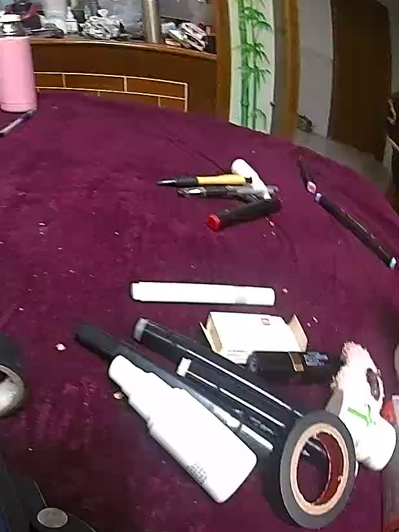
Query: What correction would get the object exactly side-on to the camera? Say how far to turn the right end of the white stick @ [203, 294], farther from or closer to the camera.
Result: turn it 24° closer to the camera
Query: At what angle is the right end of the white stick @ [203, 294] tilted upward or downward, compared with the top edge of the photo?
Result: 2° downward
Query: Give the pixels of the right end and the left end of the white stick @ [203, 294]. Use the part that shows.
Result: [275, 297] and [130, 291]
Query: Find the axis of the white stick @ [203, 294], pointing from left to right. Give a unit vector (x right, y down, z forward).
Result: [0.92, 0.02, 0.39]
